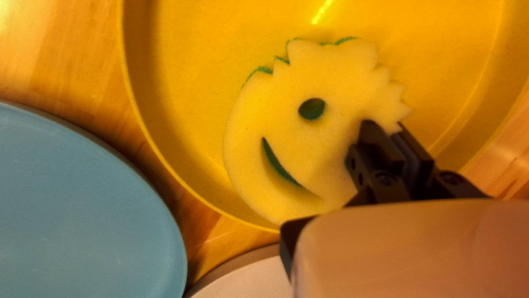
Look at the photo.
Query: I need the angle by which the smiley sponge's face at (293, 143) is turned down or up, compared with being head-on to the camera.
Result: Down by 18°.
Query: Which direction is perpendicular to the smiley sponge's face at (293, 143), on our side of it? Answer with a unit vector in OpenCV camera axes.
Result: (0.00, 0.33, -0.94)
